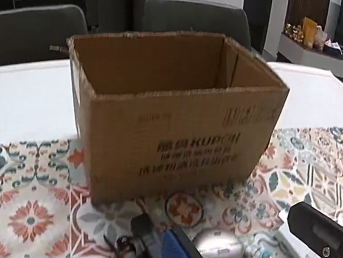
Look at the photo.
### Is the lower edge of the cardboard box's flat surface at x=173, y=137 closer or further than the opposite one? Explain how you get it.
Normal (right, down, forward): x=0.35, y=0.64, z=-0.69
Result: Further

